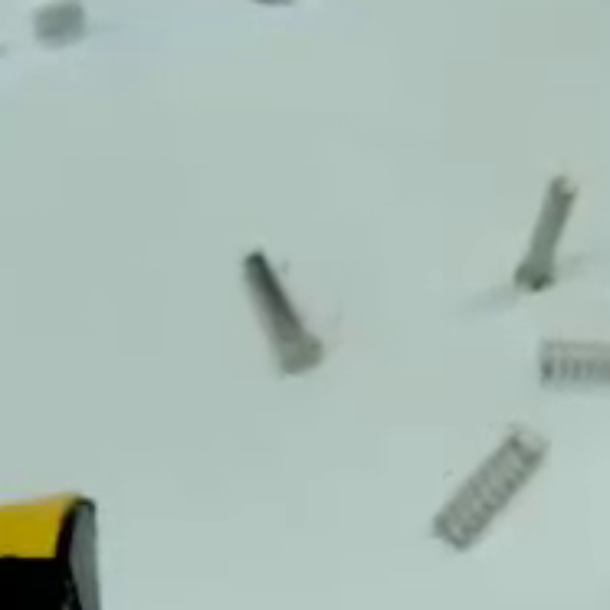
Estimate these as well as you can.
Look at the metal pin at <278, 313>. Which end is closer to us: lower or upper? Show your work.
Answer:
Ends: lower <307, 370>; upper <249, 256>
Axis, upper to lower (right, down, forward): (0.40, 0.74, -0.54)
Result: lower
